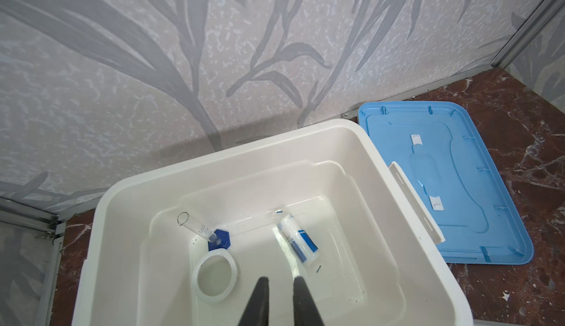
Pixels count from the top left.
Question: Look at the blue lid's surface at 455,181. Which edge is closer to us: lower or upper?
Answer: lower

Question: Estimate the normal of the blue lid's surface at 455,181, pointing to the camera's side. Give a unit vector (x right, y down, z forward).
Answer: [-0.05, -0.52, -0.85]

